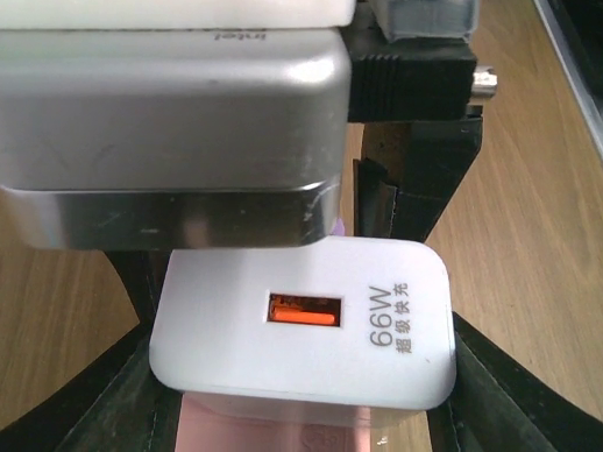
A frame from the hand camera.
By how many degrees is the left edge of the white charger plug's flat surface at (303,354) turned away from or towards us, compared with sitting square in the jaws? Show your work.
Normal (right, down, forward): [-0.05, -0.37, -0.93]
Line between the fingertips: [1.00, -0.01, -0.01]
Result: 2° away.
